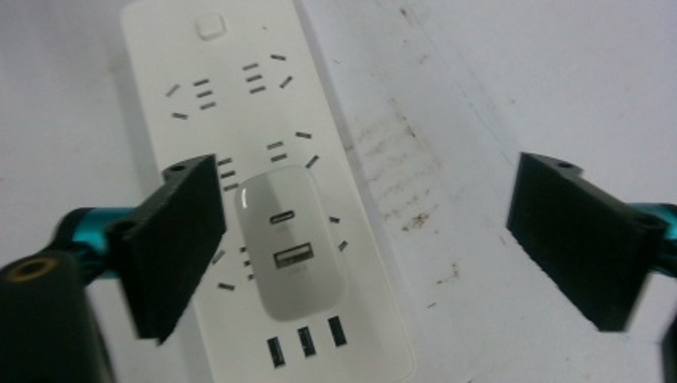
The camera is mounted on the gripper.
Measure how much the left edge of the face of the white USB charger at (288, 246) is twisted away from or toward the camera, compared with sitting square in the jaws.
away by 1 degree
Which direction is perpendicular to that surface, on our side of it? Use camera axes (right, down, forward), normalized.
(-0.01, -0.15, -0.99)
